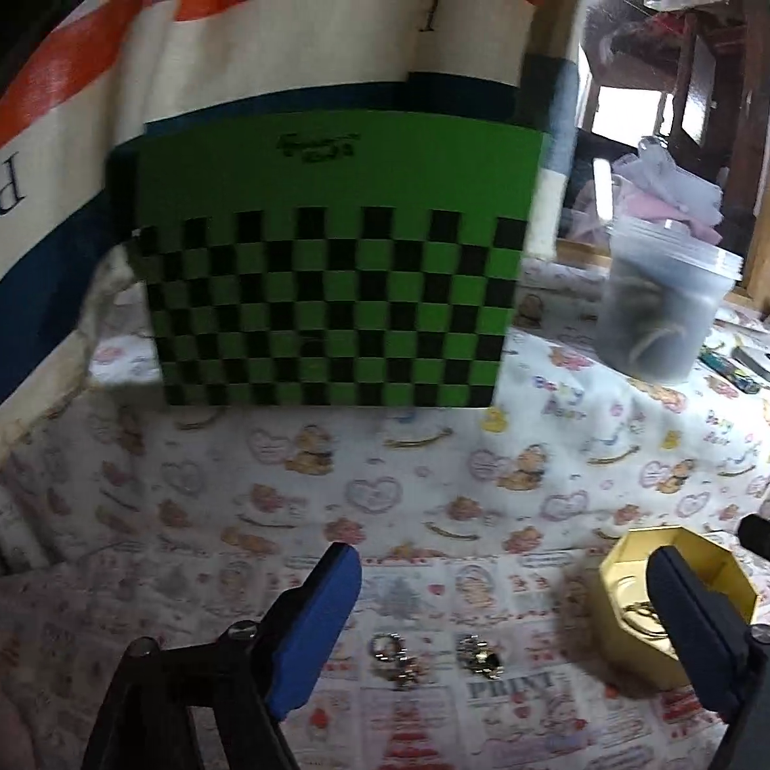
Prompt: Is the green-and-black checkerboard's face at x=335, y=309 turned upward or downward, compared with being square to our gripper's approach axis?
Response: Downward

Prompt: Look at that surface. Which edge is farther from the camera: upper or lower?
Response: The lower edge

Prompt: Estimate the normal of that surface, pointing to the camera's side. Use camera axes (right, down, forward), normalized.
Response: x=-0.02, y=0.51, z=-0.86

